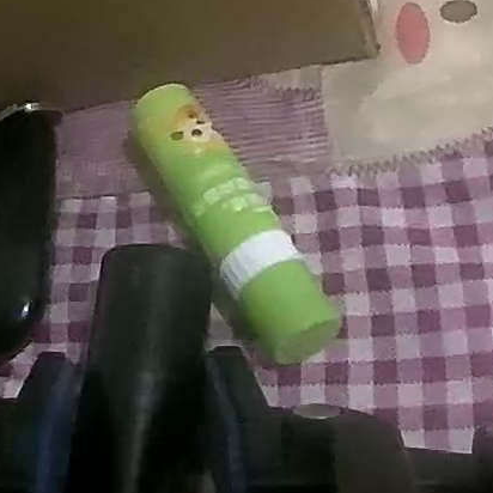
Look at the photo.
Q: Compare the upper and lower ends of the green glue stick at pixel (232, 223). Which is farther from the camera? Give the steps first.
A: Ends: lower (313, 355); upper (150, 91)
Axis, upper to lower (right, down, forward): (0.46, 0.74, -0.49)
Result: upper
